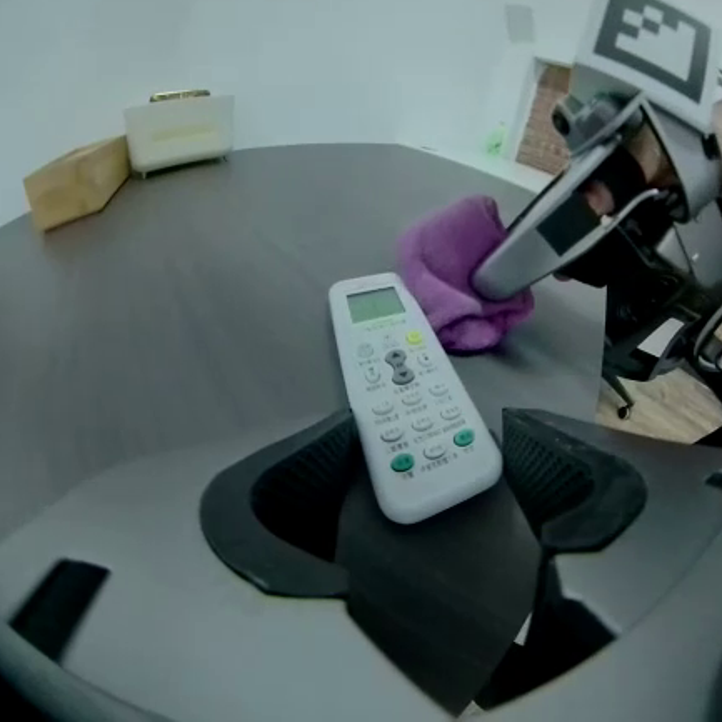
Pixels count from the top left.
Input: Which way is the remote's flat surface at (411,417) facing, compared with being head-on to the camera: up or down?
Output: up
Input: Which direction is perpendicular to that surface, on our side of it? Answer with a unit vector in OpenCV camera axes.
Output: [-0.15, -0.55, -0.82]
